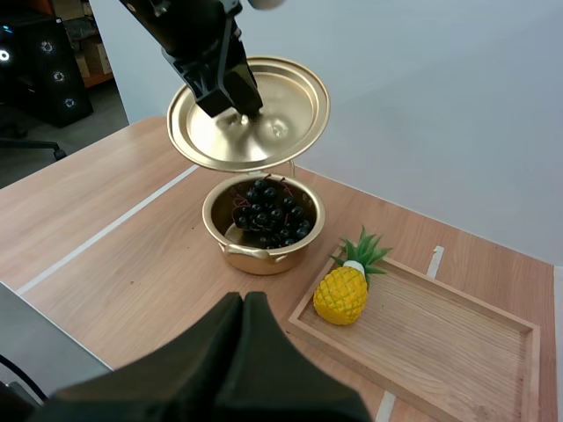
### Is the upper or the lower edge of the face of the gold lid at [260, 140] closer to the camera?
Lower

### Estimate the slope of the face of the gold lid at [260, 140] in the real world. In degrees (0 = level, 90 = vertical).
22°

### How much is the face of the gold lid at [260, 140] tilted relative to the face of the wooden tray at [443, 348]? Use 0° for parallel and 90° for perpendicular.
21°

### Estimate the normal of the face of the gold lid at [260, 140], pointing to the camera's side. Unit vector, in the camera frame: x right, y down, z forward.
(0.03, -0.45, -0.89)

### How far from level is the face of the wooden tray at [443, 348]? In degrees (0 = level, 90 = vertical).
1°

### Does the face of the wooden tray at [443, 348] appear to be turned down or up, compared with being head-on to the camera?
Up

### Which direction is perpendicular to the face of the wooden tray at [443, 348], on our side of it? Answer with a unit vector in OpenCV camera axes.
(0.05, -0.73, -0.68)

